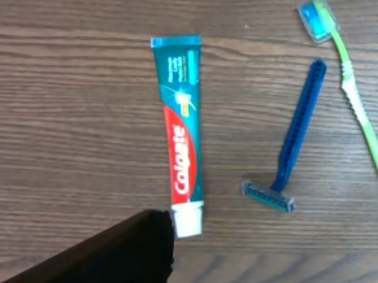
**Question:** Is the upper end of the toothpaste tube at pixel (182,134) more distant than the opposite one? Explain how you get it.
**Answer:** Ends: upper (175,35); lower (191,235)
Axis, lower to upper (right, down, forward): (-0.10, -0.98, 0.17)
Result: yep

